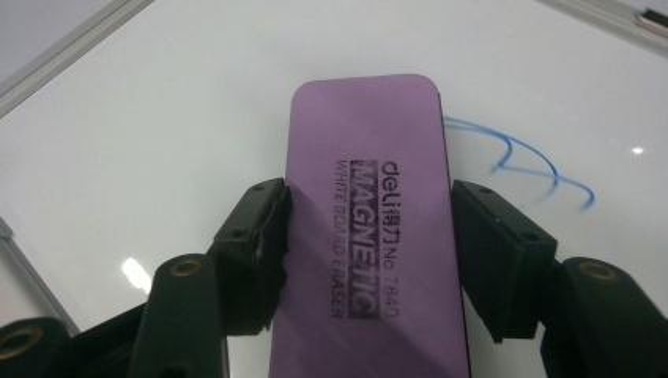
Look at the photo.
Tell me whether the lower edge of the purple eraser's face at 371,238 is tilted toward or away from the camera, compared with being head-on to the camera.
toward

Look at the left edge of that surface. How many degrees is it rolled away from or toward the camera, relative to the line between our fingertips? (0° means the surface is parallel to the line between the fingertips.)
6° away

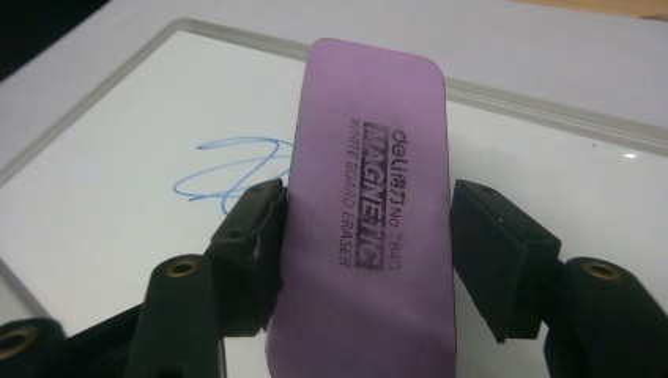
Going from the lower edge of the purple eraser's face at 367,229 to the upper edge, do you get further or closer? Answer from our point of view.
further

